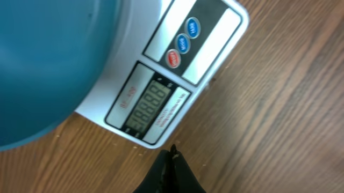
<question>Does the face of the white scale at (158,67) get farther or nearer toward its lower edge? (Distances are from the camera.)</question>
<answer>Farther</answer>
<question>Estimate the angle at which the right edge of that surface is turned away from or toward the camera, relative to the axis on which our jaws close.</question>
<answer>Away by 3 degrees</answer>
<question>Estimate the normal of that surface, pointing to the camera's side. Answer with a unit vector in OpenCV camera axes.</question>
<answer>[0.04, 0.35, -0.94]</answer>
